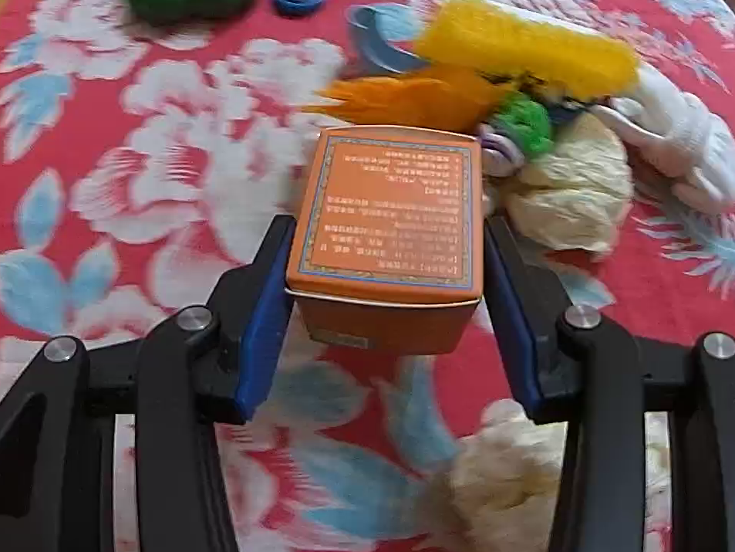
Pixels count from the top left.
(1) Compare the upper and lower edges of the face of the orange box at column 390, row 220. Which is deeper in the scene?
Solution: upper
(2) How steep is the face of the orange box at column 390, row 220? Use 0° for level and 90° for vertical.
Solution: 6 degrees
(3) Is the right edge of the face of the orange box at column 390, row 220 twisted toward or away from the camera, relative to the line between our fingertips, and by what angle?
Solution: 2 degrees away
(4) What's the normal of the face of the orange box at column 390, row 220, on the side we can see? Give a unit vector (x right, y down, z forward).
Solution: [0.00, -0.39, -0.92]
